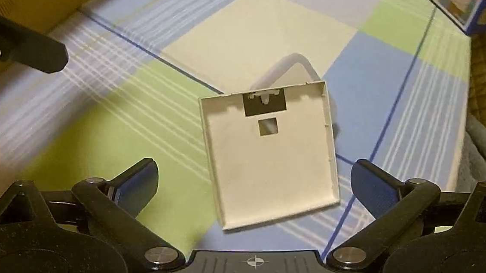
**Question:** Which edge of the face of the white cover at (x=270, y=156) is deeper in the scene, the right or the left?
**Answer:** the right edge

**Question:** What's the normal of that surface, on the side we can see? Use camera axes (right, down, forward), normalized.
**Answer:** [0.22, 0.06, -0.97]

